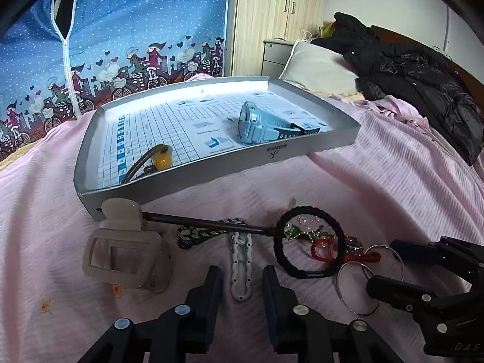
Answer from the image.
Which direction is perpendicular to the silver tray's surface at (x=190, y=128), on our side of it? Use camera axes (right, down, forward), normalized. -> [0.08, -0.73, -0.68]
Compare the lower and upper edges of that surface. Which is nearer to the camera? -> The lower edge.
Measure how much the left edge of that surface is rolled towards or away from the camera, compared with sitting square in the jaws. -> Towards the camera by 3 degrees.
